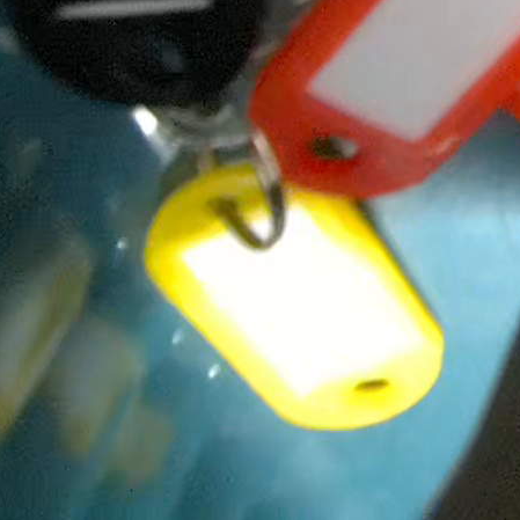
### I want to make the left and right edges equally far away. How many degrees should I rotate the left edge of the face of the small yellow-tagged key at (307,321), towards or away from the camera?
turn it 6° towards the camera

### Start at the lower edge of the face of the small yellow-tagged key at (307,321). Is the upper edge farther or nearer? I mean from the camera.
nearer

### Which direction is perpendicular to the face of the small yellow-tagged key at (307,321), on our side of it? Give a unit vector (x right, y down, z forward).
x=-0.11, y=0.77, z=-0.63

